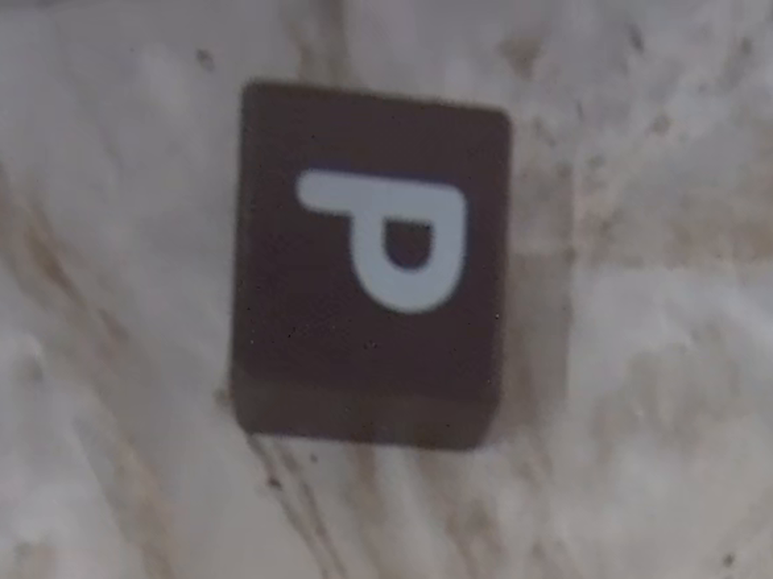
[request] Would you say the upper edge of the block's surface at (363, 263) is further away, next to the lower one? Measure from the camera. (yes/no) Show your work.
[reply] Normal (right, down, forward): x=0.08, y=-0.45, z=-0.89
Result: yes
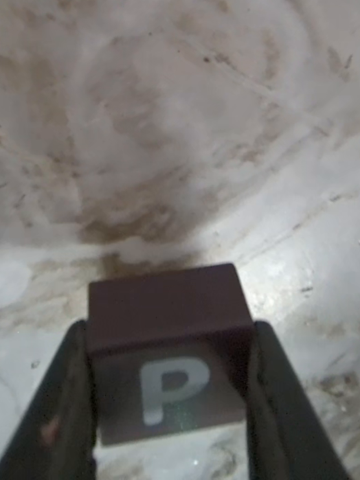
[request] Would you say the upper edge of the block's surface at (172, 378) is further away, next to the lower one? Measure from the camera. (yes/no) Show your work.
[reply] Normal (right, down, forward): x=0.13, y=0.63, z=-0.76
Result: no
